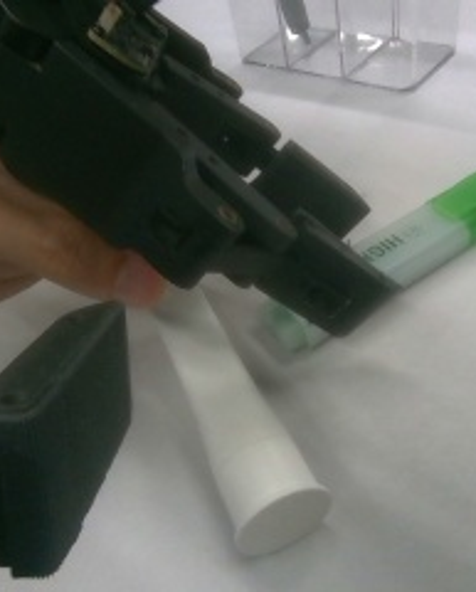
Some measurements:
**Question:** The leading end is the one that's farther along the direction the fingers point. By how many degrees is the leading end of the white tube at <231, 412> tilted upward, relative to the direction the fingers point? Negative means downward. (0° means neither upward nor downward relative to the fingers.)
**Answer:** 20

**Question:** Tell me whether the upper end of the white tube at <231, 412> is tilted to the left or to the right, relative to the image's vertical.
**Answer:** Left.

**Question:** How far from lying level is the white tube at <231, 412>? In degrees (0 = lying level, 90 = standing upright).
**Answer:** 4°.

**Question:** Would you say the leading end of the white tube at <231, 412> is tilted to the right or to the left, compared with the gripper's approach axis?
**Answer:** Left.

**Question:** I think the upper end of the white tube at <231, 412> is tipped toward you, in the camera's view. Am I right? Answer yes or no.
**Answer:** No.

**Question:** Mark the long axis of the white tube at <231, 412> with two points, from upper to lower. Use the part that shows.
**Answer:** <172, 292> and <294, 541>

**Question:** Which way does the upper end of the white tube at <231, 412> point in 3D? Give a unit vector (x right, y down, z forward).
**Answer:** (-0.36, -0.57, 0.74)

